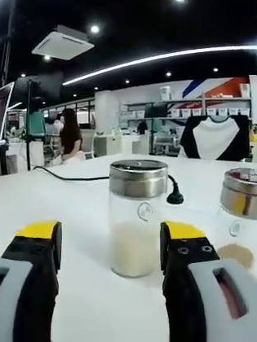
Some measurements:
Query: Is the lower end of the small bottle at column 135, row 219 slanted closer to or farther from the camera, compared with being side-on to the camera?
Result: Farther.
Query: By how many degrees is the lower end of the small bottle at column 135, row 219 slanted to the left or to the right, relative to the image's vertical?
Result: 2 degrees left.
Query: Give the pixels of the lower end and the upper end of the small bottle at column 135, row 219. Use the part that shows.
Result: column 132, row 277 and column 136, row 159
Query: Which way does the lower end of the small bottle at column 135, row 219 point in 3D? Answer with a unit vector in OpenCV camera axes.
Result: [0.01, 0.97, 0.24]
